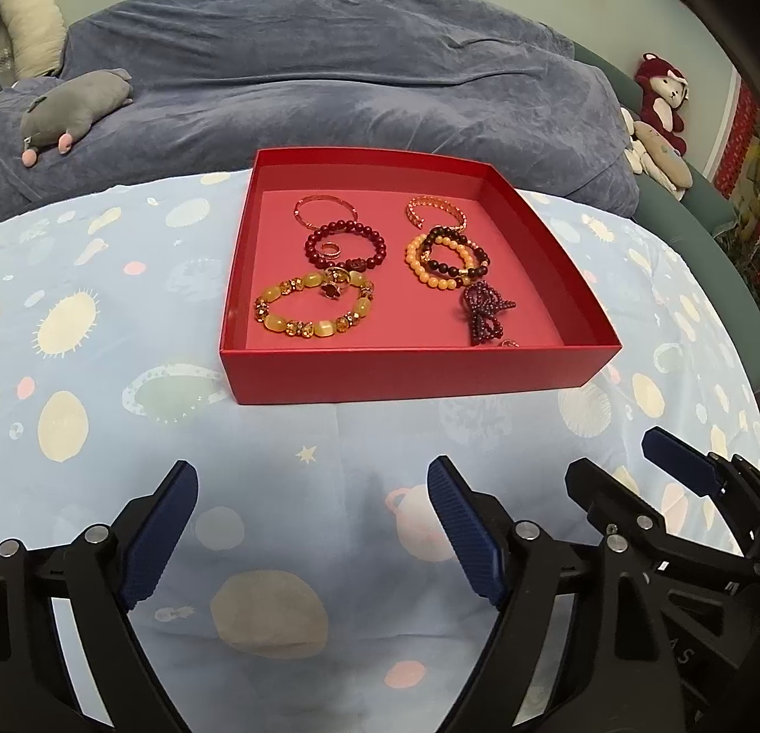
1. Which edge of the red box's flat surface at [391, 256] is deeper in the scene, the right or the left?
The right edge.
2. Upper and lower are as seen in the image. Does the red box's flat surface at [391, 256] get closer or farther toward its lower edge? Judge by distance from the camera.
Closer.
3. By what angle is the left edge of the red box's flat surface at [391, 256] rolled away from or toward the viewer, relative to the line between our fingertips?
Away from the viewer by 1°.
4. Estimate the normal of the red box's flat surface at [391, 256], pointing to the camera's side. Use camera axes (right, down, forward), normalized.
x=0.17, y=-0.54, z=-0.83
